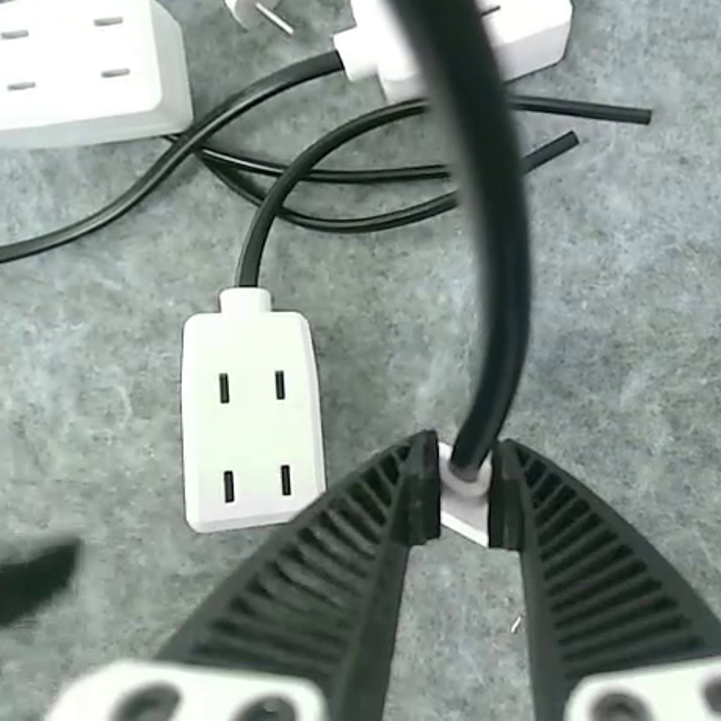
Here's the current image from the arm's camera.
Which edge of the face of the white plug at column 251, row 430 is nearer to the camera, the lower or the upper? lower
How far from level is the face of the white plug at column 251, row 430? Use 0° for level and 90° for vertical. 11°
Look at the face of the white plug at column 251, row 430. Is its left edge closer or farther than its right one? farther
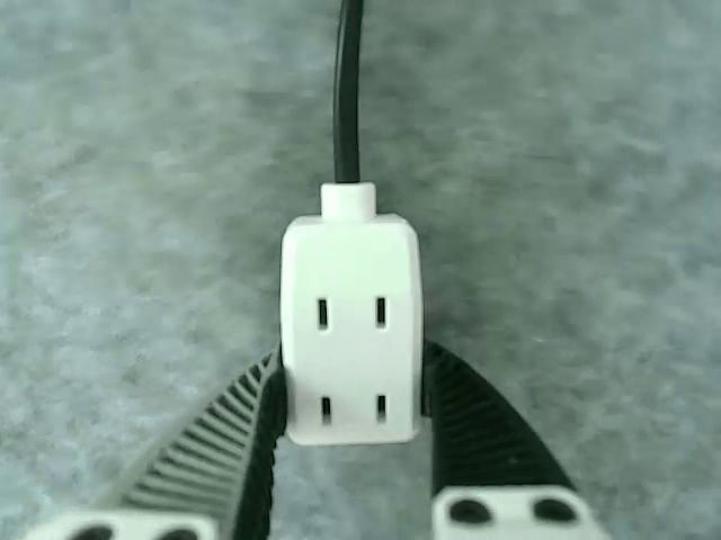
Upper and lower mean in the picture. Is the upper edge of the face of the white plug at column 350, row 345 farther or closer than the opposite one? closer
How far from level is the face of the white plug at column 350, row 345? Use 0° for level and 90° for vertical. 4°
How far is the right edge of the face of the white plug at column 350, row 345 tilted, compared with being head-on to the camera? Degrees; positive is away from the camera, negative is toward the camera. -1
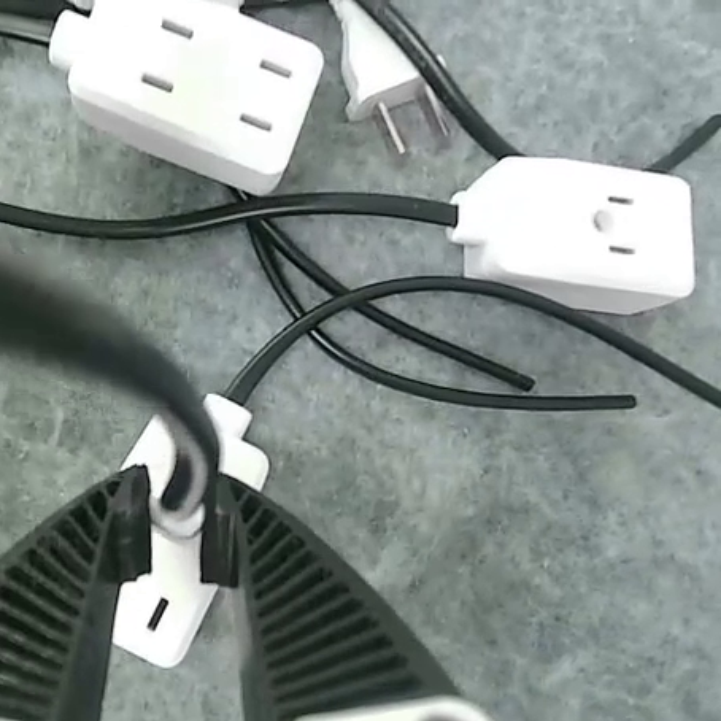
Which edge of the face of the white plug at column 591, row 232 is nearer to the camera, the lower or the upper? lower
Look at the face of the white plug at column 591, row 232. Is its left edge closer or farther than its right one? closer
